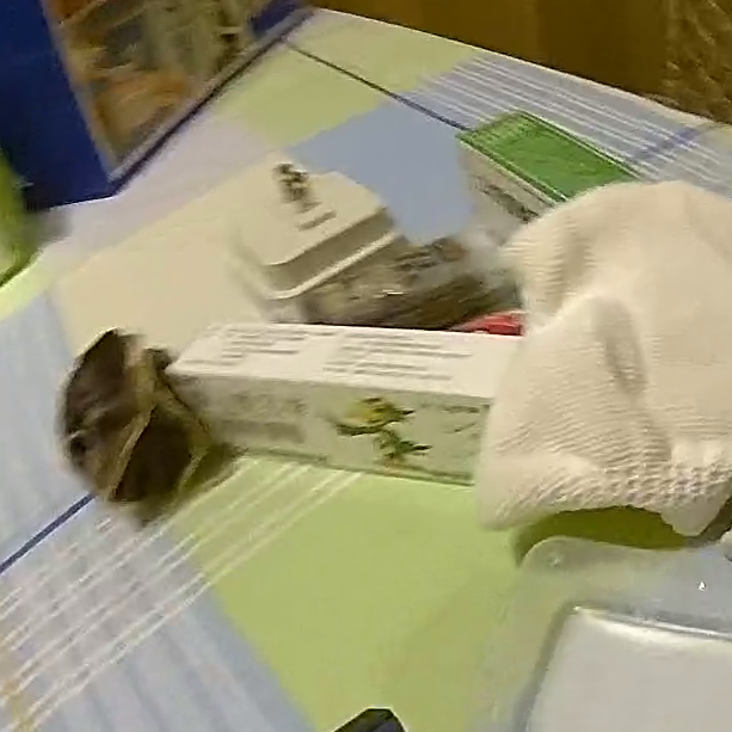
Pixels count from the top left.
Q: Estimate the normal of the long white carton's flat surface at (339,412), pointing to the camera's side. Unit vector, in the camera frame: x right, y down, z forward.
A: [-0.44, 0.64, -0.63]
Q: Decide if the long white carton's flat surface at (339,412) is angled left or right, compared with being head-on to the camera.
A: left
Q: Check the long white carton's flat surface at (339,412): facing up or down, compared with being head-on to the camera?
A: down
